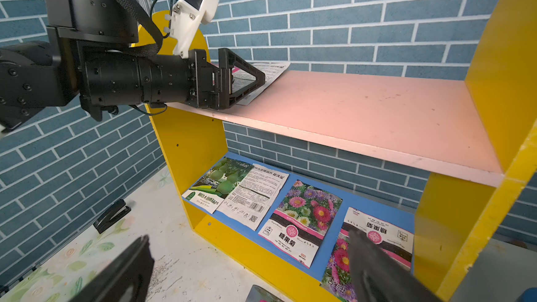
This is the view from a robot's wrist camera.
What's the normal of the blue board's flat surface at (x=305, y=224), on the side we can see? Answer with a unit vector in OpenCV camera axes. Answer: (-0.05, -0.80, -0.60)
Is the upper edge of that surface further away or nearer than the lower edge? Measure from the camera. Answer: Further away.
